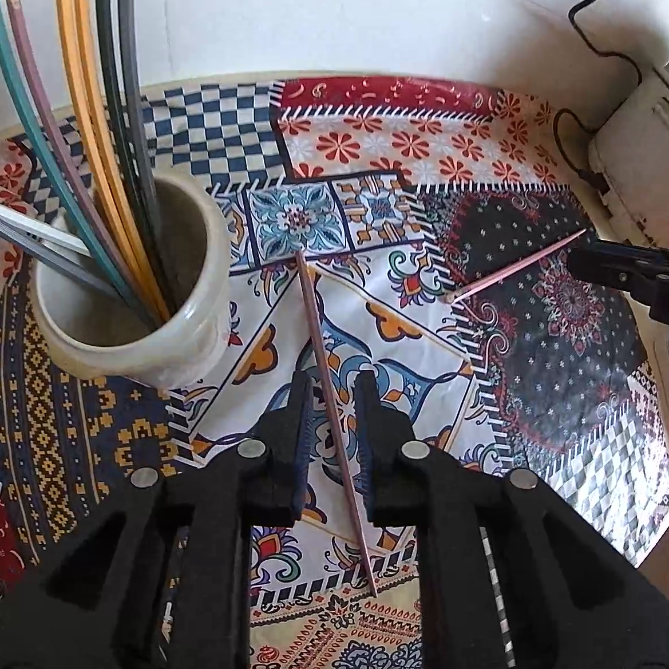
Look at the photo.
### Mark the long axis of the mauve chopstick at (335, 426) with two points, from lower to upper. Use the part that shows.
(374, 596) and (300, 251)

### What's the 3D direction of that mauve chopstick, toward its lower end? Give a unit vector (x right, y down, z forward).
(0.20, 0.95, -0.23)

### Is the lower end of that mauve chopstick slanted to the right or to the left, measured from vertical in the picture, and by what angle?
Right by 12 degrees

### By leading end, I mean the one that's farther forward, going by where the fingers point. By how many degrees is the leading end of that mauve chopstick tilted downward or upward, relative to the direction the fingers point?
Up by 54 degrees

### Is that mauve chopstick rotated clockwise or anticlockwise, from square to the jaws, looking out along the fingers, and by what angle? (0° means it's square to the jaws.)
Anticlockwise by 15 degrees

